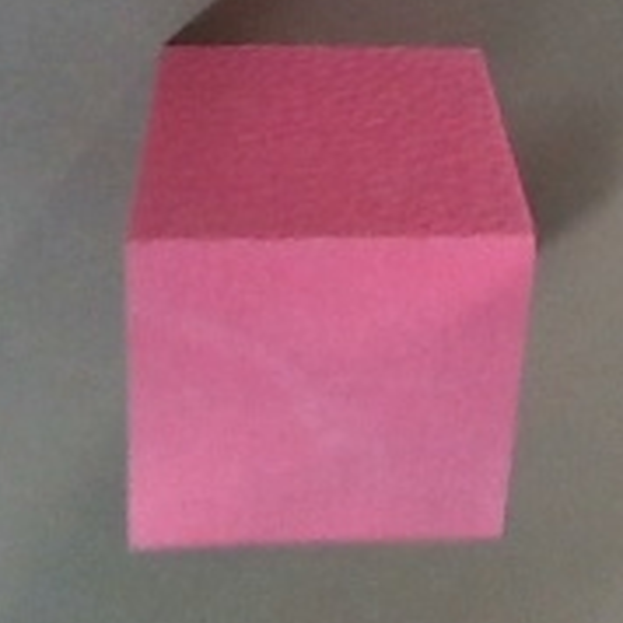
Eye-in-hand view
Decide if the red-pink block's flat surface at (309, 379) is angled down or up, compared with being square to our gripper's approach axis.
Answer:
down
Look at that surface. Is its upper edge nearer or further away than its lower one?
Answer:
nearer
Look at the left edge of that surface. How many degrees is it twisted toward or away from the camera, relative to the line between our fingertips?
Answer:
5 degrees toward
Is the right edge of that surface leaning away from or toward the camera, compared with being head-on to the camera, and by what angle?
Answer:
3 degrees away
